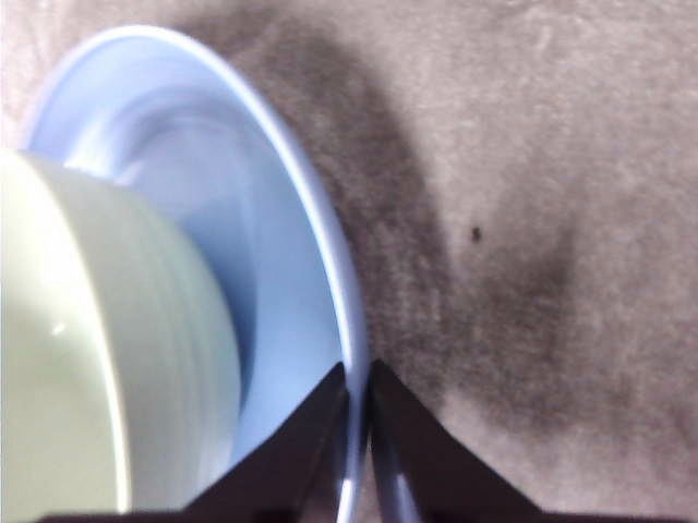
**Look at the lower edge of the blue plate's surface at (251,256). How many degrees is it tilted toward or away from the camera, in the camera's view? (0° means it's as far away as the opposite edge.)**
away by 7°

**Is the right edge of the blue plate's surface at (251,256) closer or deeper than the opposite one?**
closer

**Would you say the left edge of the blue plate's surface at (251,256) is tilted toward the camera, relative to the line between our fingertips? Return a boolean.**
false

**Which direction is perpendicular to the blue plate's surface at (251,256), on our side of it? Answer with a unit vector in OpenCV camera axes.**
[-0.62, 0.09, -0.78]

